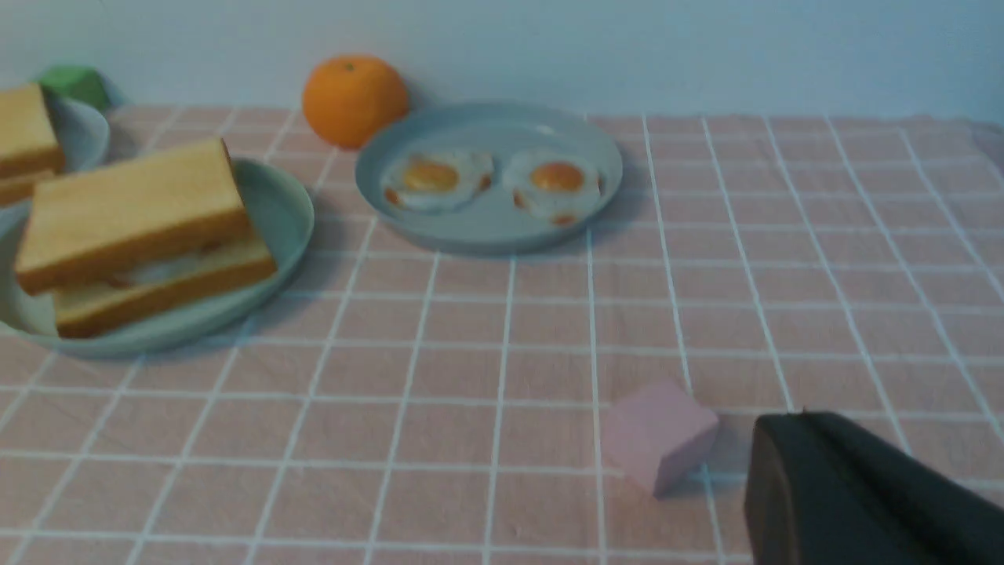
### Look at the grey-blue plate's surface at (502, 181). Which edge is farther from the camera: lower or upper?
upper

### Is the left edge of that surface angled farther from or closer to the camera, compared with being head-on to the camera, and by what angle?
3° farther

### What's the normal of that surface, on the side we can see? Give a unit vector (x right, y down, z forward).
(-0.03, -0.75, -0.66)

